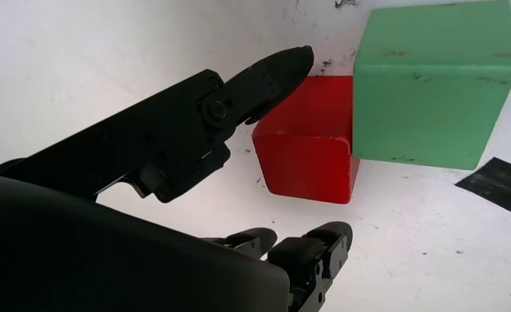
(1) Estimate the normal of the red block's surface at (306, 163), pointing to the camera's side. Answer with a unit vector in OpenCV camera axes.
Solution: (-0.36, 0.66, -0.66)
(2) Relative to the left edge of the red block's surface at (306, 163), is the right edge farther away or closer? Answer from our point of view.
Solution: closer
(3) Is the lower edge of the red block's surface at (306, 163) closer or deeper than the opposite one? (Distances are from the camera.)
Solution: deeper
